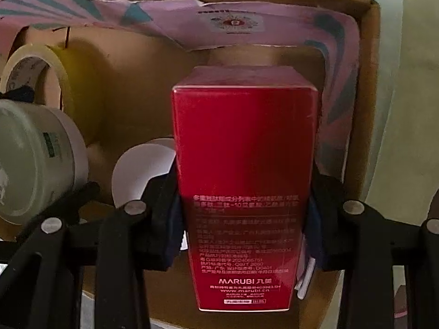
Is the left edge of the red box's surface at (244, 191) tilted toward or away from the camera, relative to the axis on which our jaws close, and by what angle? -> 0 degrees
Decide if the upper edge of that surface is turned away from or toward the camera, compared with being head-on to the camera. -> toward
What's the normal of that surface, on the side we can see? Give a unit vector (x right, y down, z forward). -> (-0.07, 0.41, -0.91)
